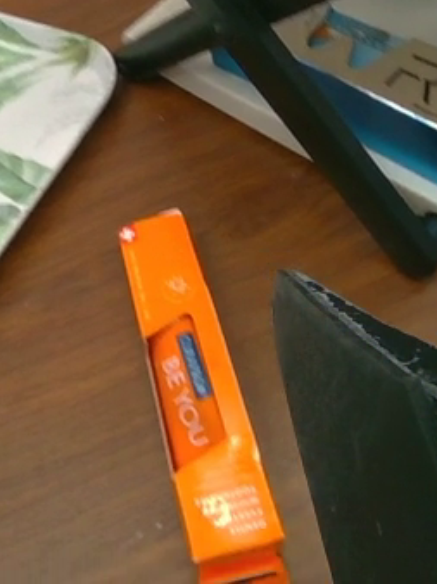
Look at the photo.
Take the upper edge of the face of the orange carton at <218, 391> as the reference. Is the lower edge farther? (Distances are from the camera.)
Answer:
no
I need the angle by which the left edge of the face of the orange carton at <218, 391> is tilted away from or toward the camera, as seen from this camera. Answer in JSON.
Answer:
{"direction": "away", "degrees": 4}
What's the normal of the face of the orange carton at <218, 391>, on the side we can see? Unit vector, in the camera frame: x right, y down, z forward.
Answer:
x=-0.07, y=-0.40, z=-0.91
